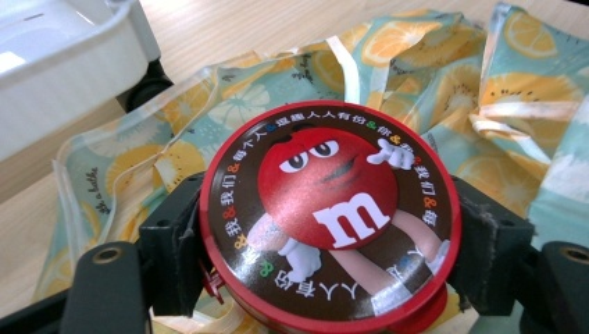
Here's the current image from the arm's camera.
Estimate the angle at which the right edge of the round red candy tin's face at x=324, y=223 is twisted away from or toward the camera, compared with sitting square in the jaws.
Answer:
1 degree toward the camera
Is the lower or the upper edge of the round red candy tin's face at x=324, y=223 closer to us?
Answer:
the lower edge
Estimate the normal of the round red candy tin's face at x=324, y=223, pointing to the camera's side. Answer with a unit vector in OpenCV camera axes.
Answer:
[-0.01, -0.58, -0.82]
